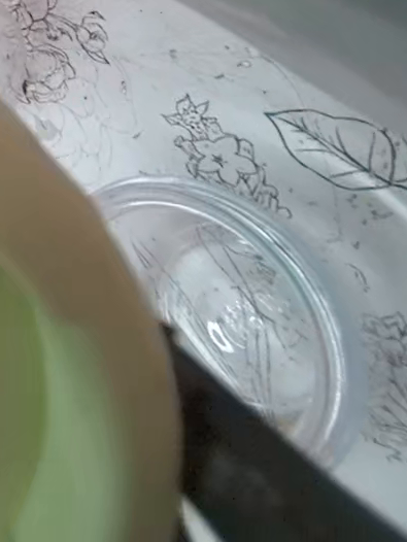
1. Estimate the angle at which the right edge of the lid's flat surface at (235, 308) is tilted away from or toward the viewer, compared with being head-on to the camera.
toward by 11 degrees
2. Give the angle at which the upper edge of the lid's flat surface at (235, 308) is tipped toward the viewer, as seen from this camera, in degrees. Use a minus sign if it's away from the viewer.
2
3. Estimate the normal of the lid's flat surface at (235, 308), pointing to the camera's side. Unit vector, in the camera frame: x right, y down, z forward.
(-0.21, 0.00, -0.98)
